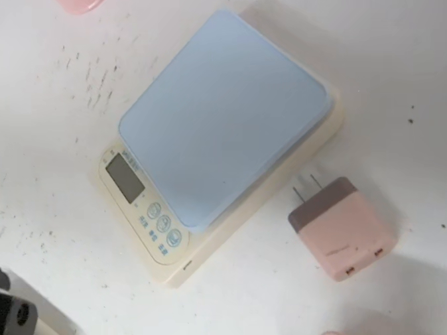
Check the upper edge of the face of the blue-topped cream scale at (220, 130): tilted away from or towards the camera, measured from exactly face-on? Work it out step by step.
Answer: Normal (right, down, forward): x=-0.39, y=-0.34, z=-0.86
Result: Away.
